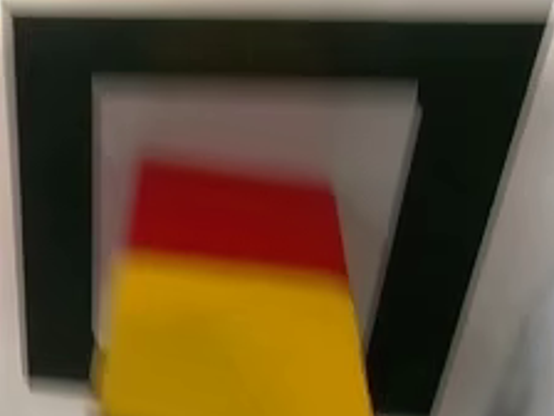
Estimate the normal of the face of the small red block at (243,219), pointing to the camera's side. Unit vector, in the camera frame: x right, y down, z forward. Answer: x=0.18, y=-0.86, z=-0.48
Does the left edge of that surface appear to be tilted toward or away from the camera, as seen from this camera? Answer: Toward.
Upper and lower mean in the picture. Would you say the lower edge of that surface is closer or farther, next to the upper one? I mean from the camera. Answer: Closer.
